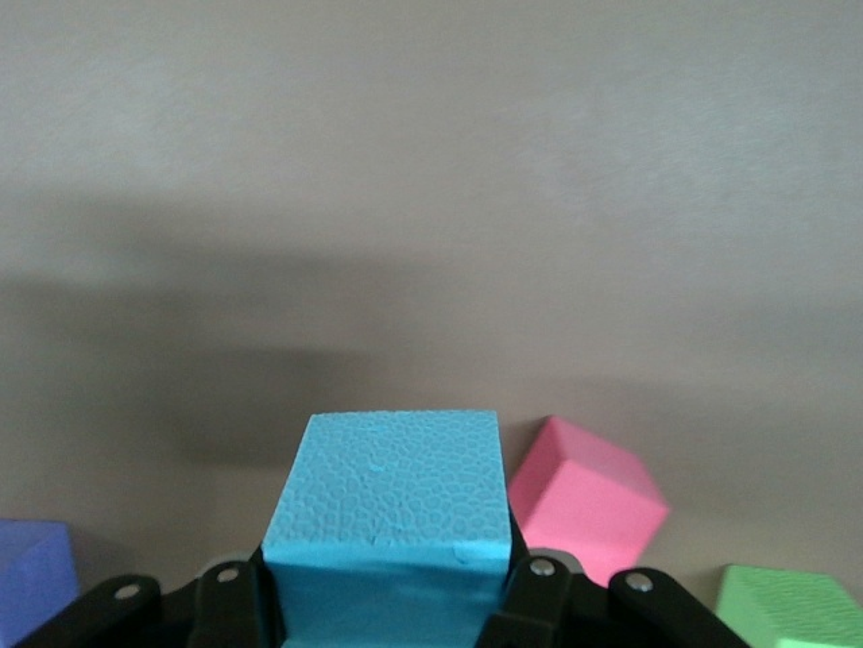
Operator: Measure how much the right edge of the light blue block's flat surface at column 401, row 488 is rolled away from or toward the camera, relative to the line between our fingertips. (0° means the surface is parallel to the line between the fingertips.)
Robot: Toward the camera by 1°
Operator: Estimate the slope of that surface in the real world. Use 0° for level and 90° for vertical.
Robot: 81°
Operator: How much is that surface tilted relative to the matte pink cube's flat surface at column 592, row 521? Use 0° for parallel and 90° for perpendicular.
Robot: 80°
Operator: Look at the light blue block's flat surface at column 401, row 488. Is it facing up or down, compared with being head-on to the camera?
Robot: Up
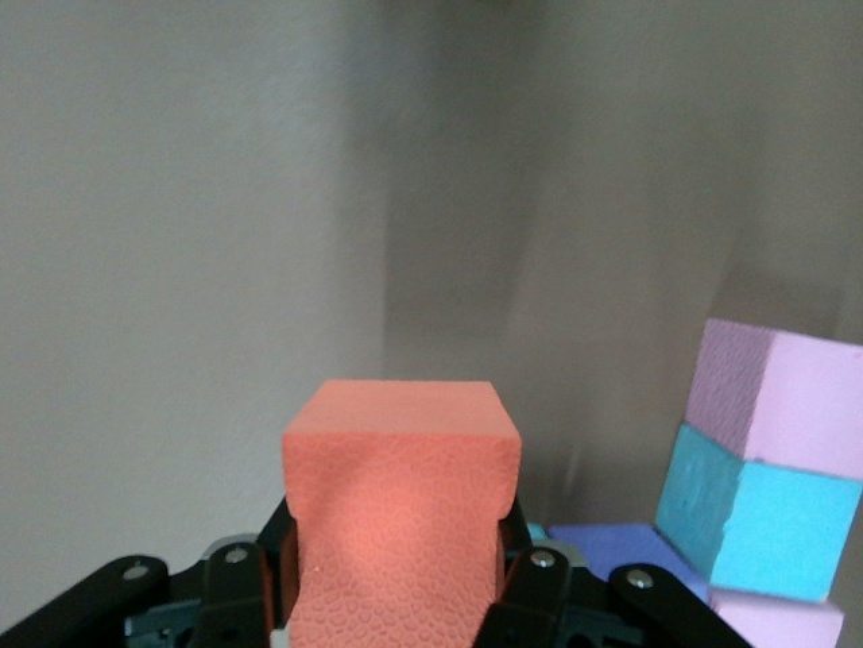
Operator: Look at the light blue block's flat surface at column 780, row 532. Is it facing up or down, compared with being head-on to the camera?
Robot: Down
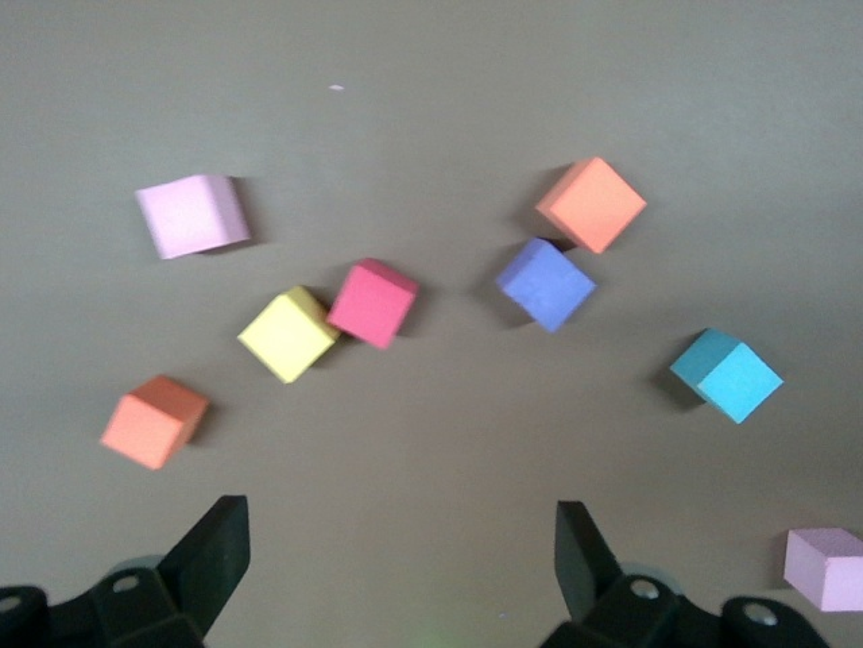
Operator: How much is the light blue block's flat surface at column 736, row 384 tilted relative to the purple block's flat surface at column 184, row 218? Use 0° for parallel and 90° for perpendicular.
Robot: 0°
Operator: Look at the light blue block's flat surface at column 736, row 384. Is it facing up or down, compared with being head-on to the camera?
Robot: Down
